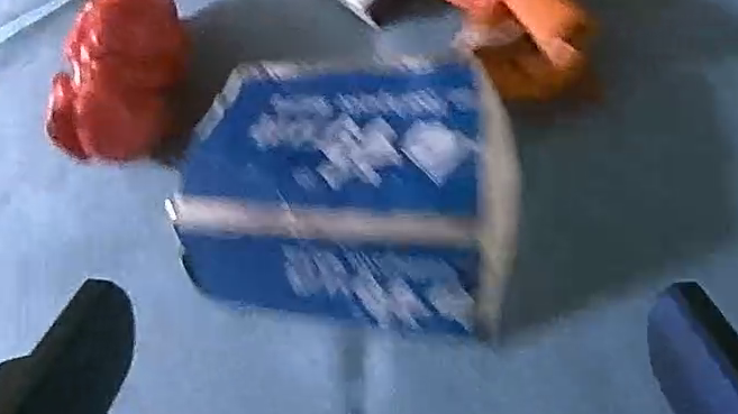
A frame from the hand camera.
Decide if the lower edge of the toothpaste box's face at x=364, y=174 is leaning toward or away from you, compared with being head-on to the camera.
toward me
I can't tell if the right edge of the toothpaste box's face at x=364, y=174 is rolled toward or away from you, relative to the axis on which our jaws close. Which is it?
toward me
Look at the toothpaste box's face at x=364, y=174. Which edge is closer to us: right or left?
the right edge
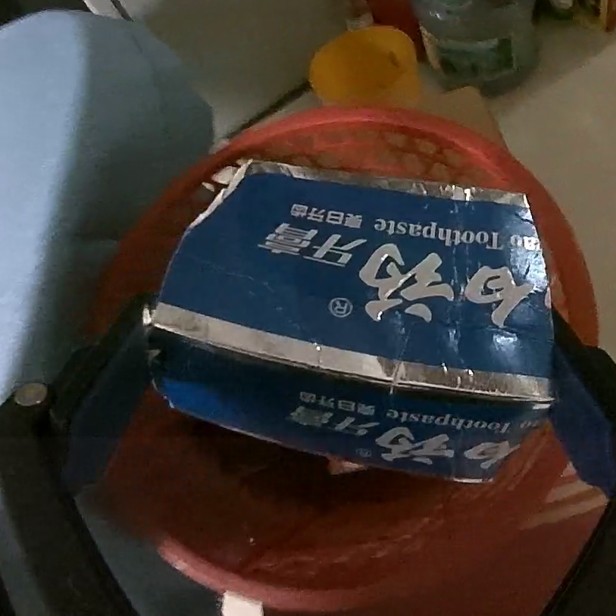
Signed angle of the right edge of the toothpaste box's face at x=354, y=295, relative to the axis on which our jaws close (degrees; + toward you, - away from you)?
1
